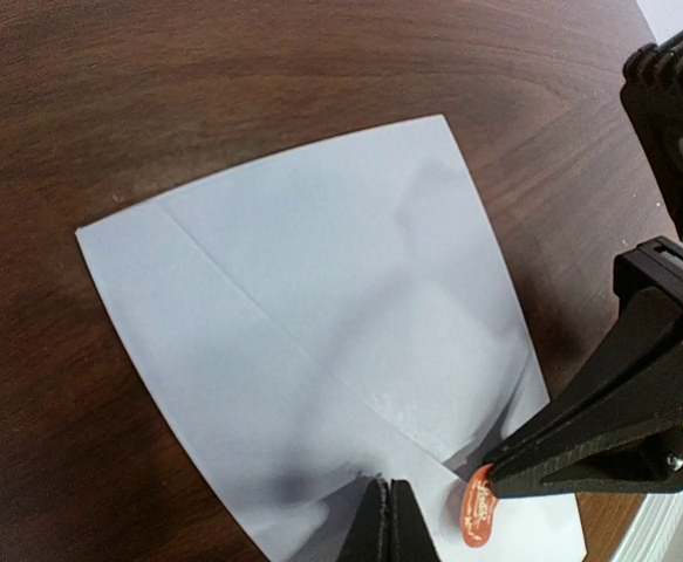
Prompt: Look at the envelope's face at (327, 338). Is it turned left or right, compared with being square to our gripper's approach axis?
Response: right

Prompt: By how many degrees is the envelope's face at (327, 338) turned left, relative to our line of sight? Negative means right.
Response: -26

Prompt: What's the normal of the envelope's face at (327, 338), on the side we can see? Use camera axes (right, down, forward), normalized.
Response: (0.46, -0.11, -0.88)

